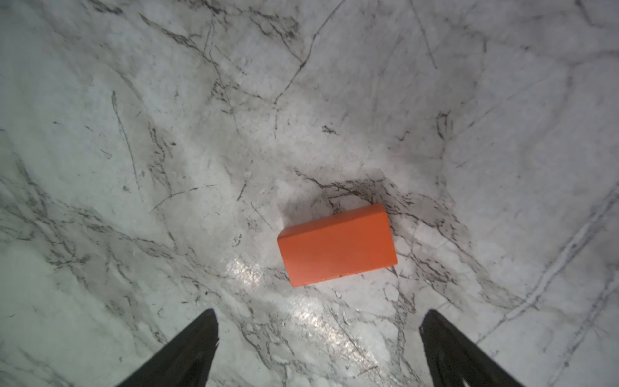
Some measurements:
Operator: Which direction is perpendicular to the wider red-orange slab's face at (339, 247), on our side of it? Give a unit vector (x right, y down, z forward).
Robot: [-0.15, 0.22, -0.96]
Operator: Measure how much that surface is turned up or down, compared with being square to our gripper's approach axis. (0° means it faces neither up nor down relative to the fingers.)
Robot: 13° up
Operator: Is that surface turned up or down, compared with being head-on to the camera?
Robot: down
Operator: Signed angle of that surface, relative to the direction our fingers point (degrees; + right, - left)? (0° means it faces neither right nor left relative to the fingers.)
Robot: -7
